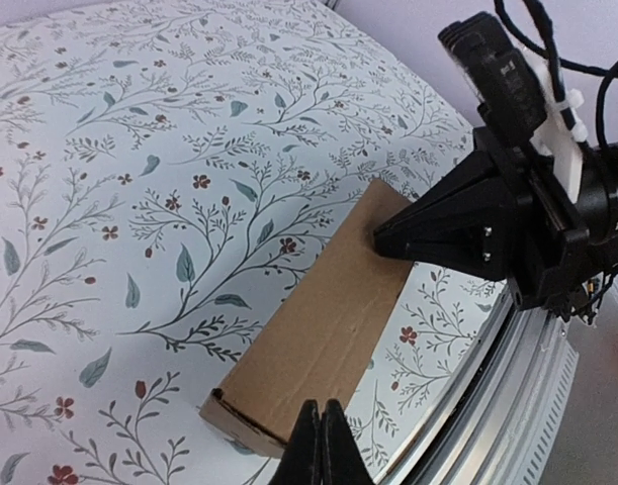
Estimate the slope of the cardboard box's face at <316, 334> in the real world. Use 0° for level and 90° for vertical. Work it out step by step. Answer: Normal (right, down, forward): [0.31, -0.54, -0.78]
Up: [0.35, -0.51, -0.78]
Result: 3°
